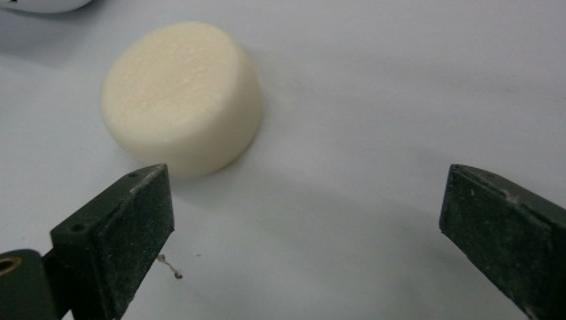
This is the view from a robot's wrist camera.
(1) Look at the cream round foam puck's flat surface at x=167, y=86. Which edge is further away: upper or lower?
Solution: the upper edge
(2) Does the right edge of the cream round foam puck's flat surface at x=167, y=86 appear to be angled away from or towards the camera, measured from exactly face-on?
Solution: towards the camera
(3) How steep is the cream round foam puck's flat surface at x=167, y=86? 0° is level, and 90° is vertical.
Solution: 2 deg
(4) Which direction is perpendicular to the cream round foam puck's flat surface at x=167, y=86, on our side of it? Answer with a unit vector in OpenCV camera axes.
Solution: [-0.16, -0.36, -0.92]
